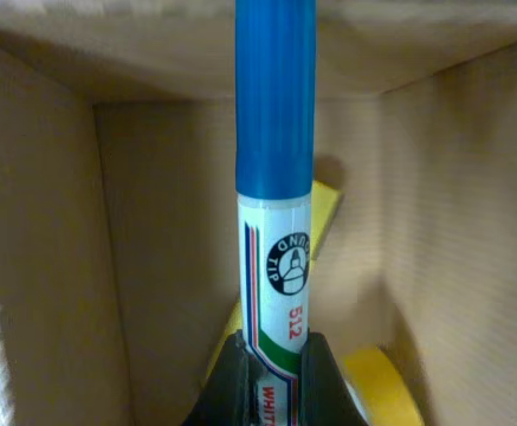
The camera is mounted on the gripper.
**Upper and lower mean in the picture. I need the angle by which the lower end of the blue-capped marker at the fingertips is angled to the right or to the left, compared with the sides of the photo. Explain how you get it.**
Ends: lower <274, 425>; upper <277, 0>
Result: 0°

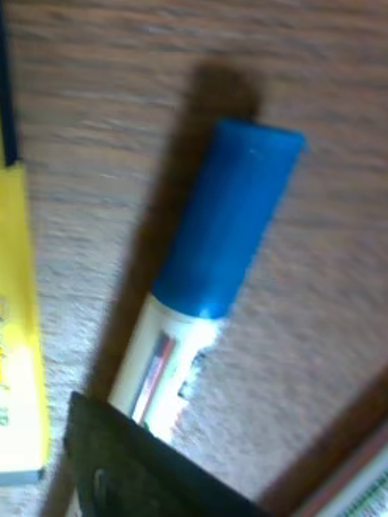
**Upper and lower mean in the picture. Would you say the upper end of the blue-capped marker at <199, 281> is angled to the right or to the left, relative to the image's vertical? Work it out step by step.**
Ends: upper <268, 126>; lower <135, 424>
Result: to the right

